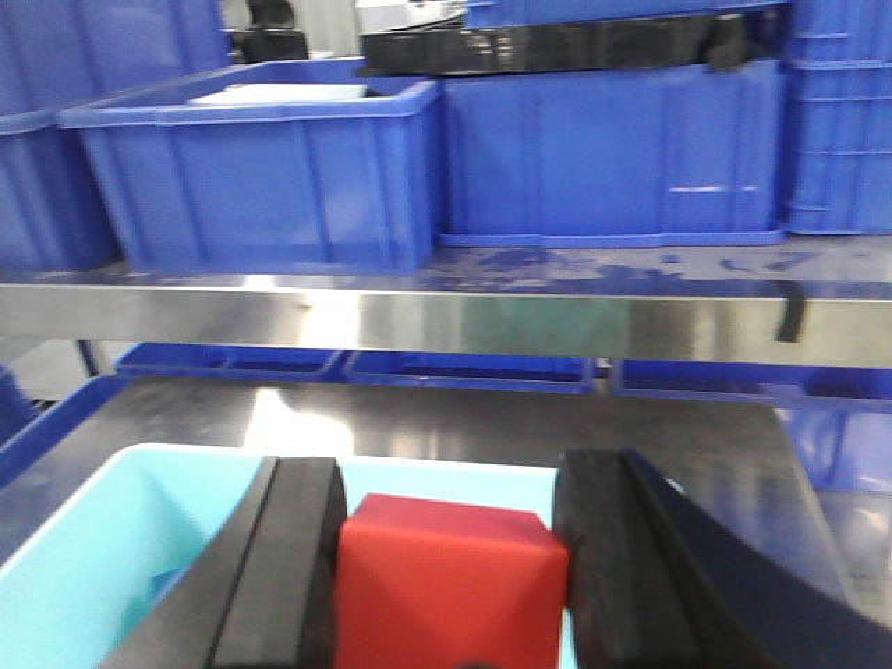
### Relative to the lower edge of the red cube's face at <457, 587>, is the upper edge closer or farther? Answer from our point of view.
closer

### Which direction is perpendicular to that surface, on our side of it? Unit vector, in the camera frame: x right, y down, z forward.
x=-0.02, y=0.13, z=-0.99

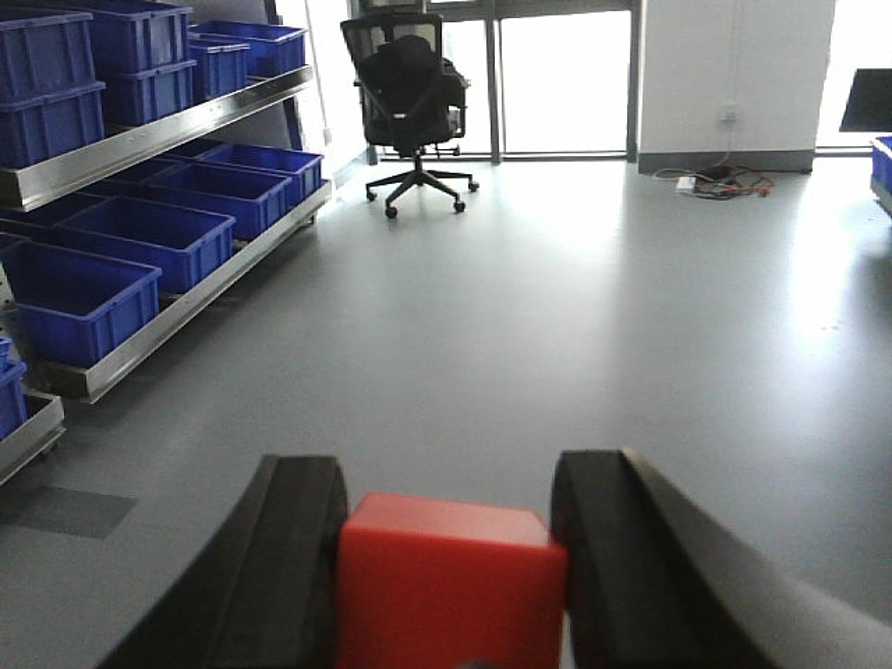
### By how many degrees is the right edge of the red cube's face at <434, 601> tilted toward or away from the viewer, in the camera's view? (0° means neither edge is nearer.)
6° toward the viewer

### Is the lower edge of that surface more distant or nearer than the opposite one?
more distant

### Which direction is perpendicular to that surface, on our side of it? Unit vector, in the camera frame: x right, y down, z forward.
x=-0.07, y=0.27, z=-0.96

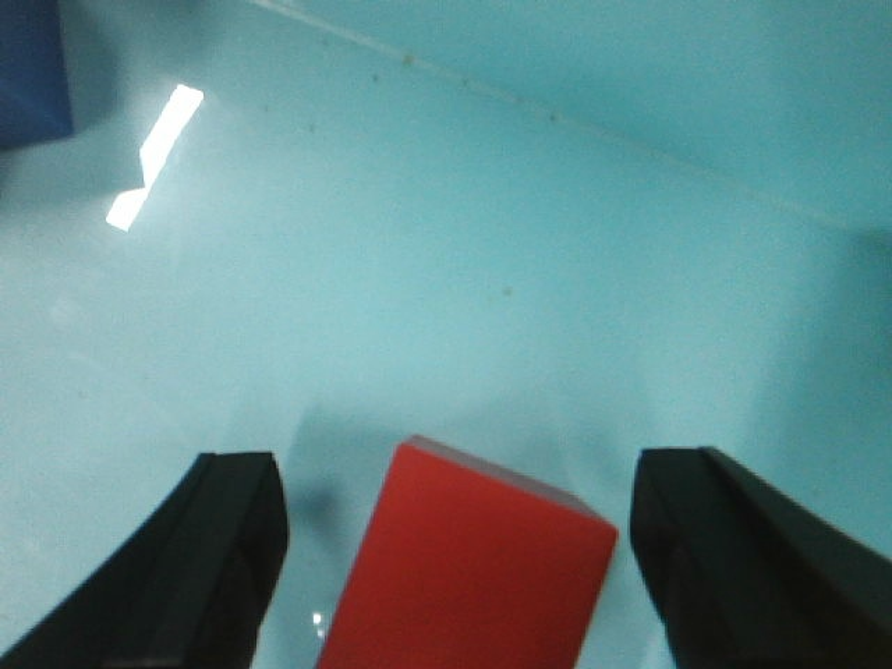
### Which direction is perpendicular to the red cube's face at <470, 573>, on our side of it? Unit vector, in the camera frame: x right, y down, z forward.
x=-0.02, y=-0.11, z=-0.99

